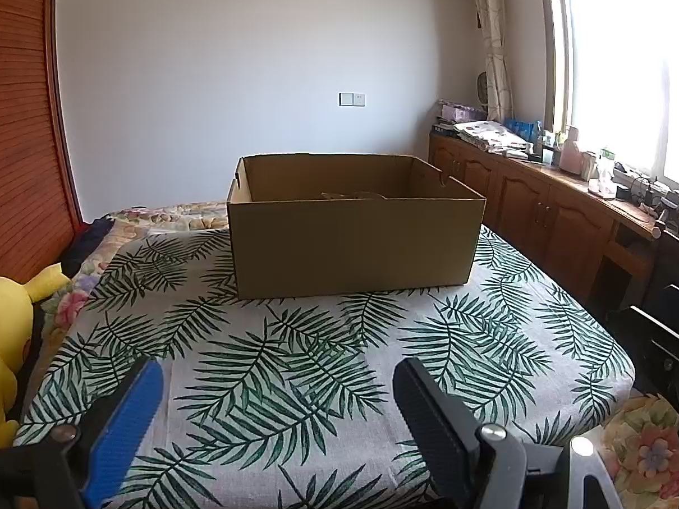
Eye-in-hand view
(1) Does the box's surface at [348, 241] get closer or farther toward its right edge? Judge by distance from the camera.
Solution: farther
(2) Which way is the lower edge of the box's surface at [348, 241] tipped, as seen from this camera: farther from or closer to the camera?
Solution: farther from the camera
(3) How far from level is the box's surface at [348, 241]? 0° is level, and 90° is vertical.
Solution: 86°
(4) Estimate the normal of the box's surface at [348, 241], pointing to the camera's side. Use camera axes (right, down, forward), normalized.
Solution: x=0.21, y=0.51, z=-0.83
